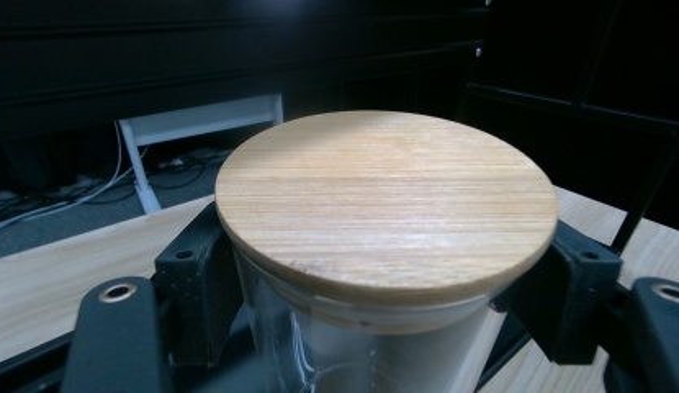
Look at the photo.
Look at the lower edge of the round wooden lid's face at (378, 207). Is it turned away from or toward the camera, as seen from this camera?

Toward

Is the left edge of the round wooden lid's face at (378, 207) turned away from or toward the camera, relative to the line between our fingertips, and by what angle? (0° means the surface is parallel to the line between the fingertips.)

Toward by 1°

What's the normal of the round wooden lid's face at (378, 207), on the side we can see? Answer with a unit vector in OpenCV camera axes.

x=0.02, y=-0.81, z=-0.58

